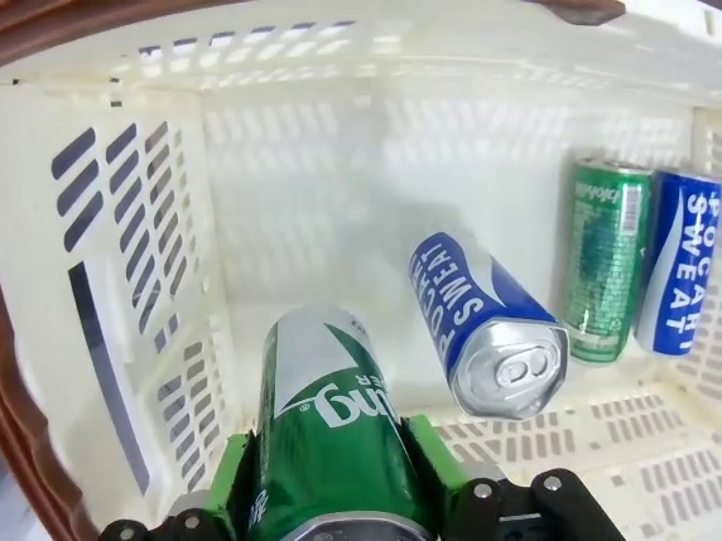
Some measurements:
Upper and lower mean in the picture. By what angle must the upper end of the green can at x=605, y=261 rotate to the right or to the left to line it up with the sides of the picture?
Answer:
turn it 6 deg left
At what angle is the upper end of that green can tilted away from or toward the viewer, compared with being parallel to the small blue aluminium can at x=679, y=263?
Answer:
2 deg toward
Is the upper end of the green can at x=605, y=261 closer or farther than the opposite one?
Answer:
closer
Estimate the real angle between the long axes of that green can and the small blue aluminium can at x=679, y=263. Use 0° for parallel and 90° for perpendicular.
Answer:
3 deg
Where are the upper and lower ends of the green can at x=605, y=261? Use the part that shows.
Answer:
x=611, y=160 and x=590, y=362
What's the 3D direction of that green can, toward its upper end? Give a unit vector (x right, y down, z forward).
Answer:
[-0.06, -0.95, -0.31]
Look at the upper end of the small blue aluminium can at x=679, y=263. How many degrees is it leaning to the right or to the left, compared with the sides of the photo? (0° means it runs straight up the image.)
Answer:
10 deg right
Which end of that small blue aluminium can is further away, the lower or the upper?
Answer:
lower
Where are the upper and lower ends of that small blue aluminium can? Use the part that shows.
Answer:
x=690, y=172 and x=659, y=353
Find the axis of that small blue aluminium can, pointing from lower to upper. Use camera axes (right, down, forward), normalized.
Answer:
[-0.01, -0.95, -0.30]
